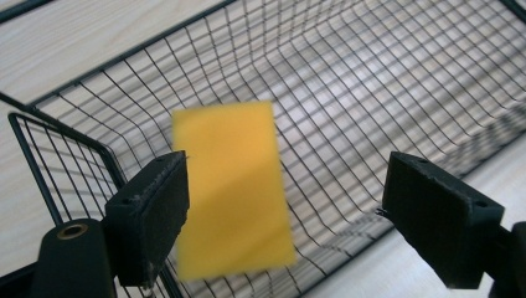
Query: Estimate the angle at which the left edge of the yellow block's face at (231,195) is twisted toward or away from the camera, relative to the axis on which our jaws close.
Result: 0 degrees
